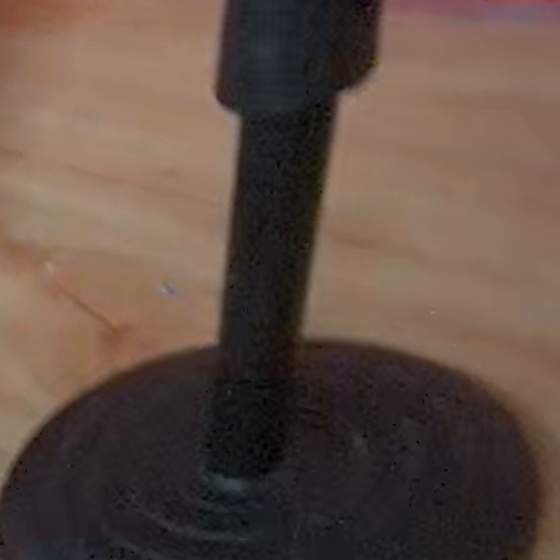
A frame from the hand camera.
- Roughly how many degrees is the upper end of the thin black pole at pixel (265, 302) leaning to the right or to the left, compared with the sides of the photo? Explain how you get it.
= Ends: upper (291, 107); lower (240, 482)
Result: 8 deg right.
